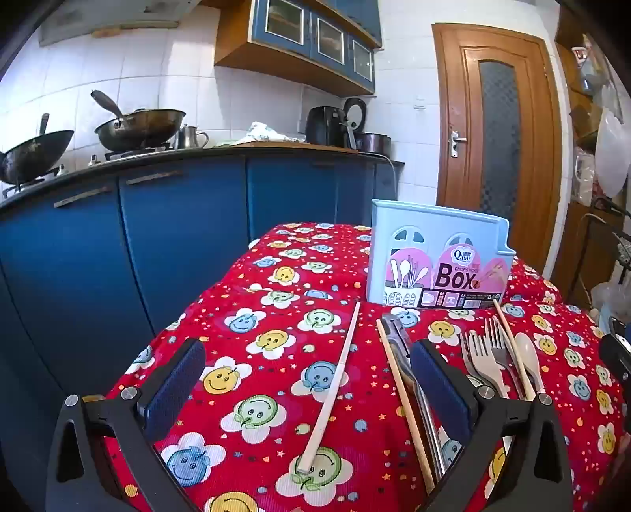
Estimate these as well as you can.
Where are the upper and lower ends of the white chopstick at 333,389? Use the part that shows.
359,301 and 302,473
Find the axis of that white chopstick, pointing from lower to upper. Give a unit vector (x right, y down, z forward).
[0.29, -0.37, 0.88]
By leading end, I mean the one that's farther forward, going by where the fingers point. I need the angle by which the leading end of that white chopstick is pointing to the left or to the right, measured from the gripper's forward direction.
19° to the right
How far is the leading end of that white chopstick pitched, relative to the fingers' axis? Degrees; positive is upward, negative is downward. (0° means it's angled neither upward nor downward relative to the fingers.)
11
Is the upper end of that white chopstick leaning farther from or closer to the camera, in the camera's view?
Farther from the camera
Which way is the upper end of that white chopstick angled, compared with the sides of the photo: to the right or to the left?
To the right
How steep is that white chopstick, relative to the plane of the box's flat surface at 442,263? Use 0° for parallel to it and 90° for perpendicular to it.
79°
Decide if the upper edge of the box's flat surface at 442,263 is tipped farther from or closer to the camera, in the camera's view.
Closer to the camera
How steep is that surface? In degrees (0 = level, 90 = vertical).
85°
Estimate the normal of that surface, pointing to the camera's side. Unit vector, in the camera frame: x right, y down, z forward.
[-0.13, 0.28, -0.95]
